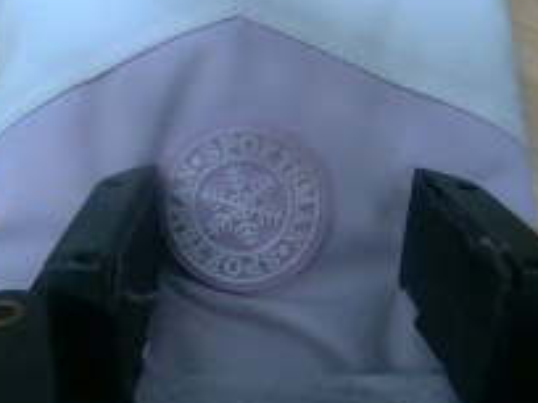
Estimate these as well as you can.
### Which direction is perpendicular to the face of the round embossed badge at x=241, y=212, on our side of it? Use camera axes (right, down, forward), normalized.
x=0.13, y=-0.10, z=-0.99

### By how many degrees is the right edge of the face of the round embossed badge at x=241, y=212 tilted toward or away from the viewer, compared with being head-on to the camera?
Away from the viewer by 5 degrees.

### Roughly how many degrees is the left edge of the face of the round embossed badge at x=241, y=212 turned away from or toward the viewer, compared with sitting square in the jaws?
Toward the viewer by 3 degrees.

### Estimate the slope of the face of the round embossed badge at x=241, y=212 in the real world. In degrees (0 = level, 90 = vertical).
14 degrees.

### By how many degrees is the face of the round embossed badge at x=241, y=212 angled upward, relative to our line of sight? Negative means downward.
4

